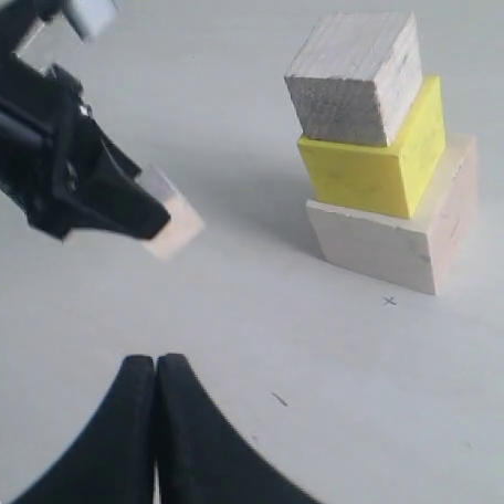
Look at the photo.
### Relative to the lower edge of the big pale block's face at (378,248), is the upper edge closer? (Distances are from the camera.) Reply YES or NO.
YES

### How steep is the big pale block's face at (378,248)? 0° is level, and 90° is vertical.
89°.

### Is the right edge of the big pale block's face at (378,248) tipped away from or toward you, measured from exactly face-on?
Toward.

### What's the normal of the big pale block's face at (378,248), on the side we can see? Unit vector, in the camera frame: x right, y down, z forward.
(-0.48, 0.80, -0.35)

